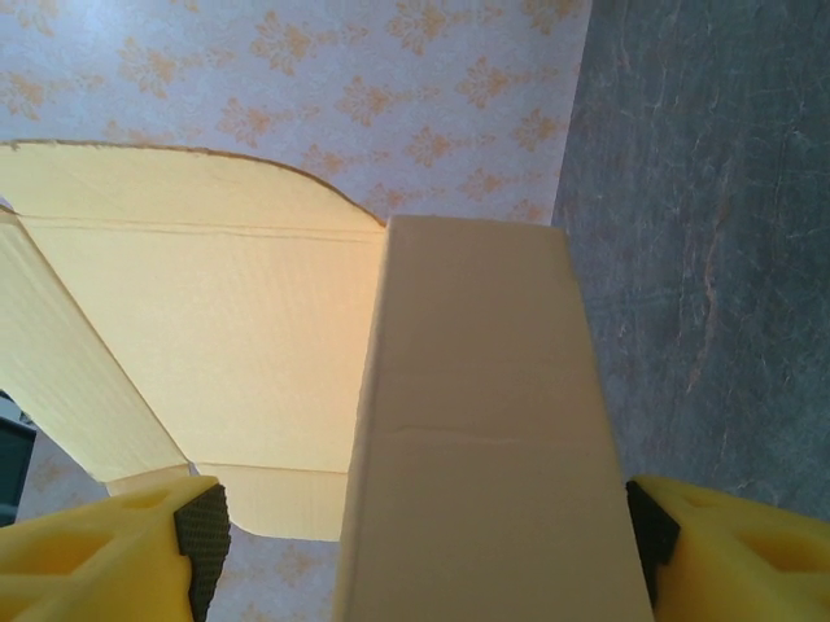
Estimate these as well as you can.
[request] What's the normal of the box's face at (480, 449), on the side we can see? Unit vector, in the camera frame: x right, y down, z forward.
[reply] (0.04, -0.66, -0.75)
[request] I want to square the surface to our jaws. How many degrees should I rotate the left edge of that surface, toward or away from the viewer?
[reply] Turn it 3 degrees away from the viewer
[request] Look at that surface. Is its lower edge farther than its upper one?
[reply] No
